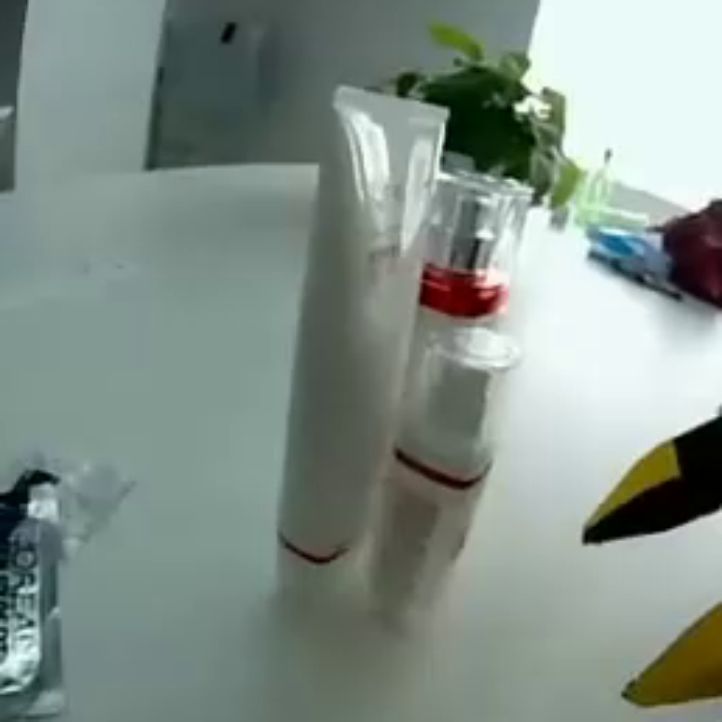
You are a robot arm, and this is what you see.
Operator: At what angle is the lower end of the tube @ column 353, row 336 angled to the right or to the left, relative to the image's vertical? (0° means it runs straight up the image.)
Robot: Left by 10°
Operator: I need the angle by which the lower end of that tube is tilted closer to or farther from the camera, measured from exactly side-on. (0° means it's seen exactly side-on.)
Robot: Farther by 24°
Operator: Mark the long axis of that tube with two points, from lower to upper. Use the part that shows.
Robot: column 316, row 581 and column 397, row 95
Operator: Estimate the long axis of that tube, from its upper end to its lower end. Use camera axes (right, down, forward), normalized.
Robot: (-0.15, 0.91, 0.38)
